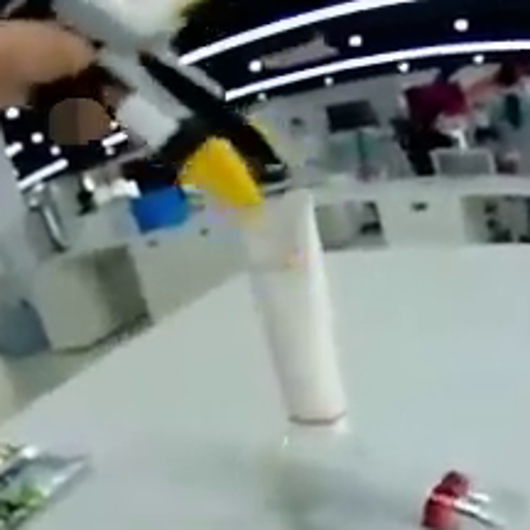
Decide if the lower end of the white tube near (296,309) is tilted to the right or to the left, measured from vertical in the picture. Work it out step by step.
Ends: lower (312,425); upper (275,195)
Result: Right
